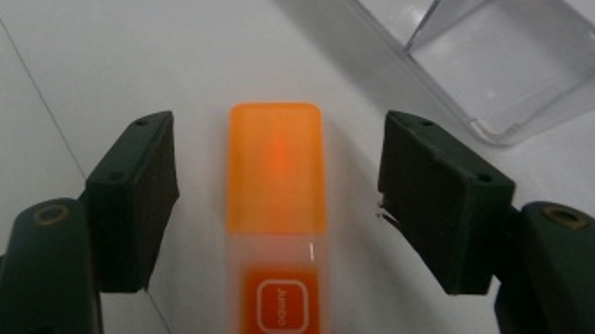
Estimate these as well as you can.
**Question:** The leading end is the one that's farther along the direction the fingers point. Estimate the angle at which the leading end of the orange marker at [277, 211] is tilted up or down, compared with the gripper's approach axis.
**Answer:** up by 53°

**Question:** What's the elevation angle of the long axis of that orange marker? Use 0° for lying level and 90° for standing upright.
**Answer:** 0°

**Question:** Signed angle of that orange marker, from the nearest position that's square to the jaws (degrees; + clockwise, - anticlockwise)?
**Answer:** -1

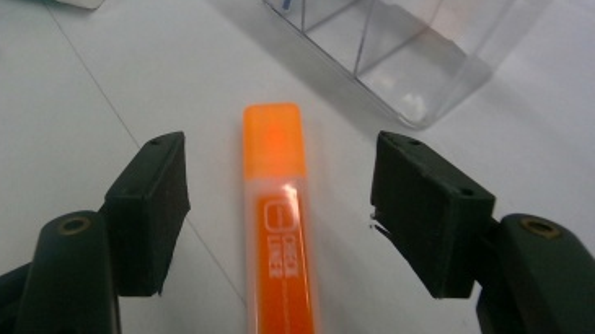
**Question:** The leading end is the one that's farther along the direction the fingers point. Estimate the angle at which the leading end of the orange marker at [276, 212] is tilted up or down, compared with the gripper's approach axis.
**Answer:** up by 45°

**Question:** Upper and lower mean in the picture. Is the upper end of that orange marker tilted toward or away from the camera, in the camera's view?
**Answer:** away

